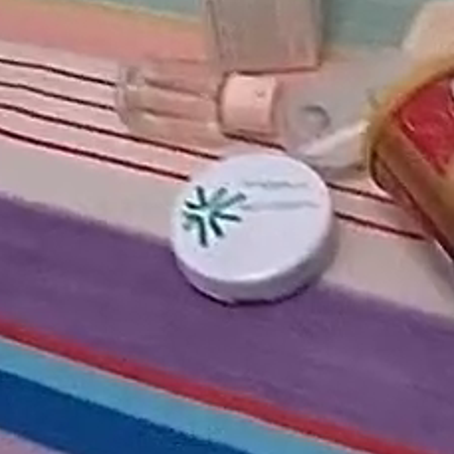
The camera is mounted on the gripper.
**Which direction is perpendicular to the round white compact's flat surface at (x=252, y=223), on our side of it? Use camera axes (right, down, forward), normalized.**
[-0.16, -0.59, -0.79]

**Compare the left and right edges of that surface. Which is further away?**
the left edge

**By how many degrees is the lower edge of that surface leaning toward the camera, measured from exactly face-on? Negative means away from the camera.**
37

